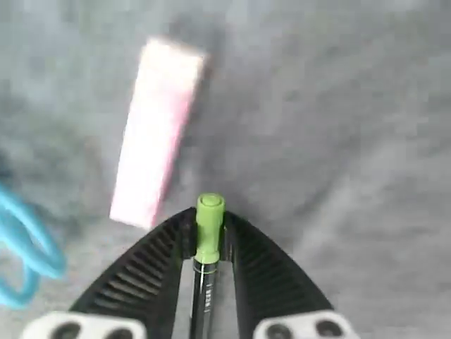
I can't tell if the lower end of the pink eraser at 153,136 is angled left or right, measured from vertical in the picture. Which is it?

Left

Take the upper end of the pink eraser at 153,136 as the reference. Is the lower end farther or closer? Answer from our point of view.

Farther

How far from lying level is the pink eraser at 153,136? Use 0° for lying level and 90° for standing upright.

2°

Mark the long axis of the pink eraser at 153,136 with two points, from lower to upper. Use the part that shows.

130,226 and 176,43

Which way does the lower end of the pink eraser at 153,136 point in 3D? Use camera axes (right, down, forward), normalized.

(-0.32, 0.84, 0.43)

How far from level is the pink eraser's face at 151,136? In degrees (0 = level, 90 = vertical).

2°

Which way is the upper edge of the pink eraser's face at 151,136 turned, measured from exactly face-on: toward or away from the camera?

Toward

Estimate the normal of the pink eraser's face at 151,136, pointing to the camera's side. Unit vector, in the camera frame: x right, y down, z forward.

(-0.05, 0.44, -0.90)

